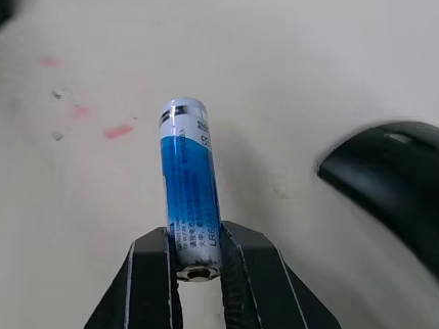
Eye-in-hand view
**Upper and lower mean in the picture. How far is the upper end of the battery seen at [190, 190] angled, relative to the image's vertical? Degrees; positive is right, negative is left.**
-6

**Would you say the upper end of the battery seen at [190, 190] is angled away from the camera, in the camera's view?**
Yes

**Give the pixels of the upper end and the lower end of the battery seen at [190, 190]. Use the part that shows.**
[179, 98] and [200, 280]

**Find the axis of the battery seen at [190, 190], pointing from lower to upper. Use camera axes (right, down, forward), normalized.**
[-0.14, -0.83, 0.55]

